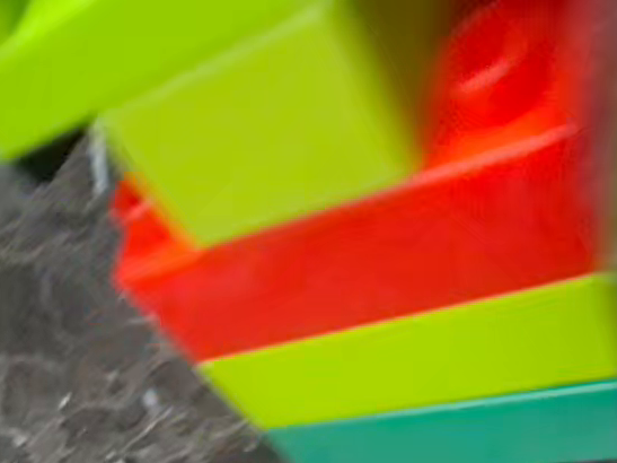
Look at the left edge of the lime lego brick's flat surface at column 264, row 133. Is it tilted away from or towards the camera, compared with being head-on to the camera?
away
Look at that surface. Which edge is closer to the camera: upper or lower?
upper
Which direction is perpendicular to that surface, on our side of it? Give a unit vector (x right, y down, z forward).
[-0.19, 0.73, -0.66]
